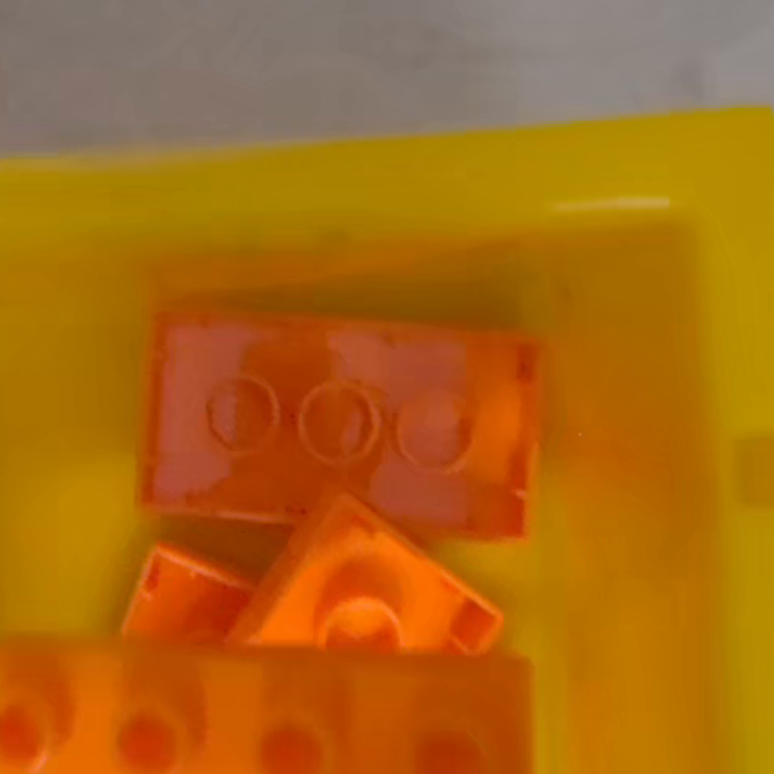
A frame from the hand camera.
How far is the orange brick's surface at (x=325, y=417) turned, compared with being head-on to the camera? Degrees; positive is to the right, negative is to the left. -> 2
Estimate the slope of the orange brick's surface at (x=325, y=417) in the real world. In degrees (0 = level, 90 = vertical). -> 0 degrees.
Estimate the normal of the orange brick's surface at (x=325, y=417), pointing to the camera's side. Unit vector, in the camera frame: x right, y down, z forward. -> (0.09, -0.01, -1.00)
